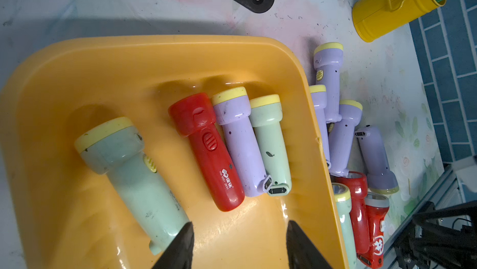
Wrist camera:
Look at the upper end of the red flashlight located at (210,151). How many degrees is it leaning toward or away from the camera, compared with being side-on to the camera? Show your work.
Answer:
Ends: upper (184,98); lower (236,207)
Axis, lower to upper (right, down, forward): [-0.44, -0.89, -0.13]
Result: 9° toward.
